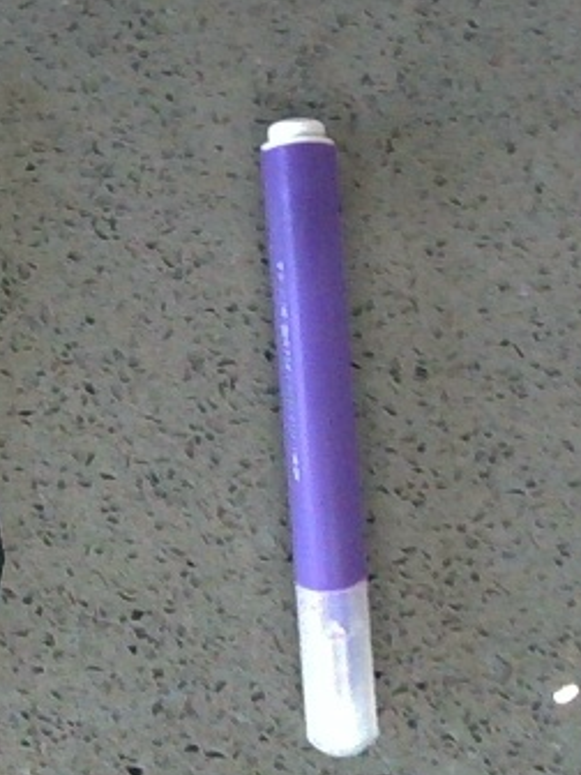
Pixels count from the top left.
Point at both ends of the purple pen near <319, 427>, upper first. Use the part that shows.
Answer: <290, 120> and <350, 755>
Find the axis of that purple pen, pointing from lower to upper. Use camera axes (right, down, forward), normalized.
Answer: (-0.09, -0.99, -0.07)
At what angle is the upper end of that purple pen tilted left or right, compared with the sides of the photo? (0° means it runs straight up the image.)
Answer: 5 degrees left
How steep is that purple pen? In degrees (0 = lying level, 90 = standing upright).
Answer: 1 degree
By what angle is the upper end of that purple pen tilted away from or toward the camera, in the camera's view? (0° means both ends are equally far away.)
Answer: 7 degrees toward the camera
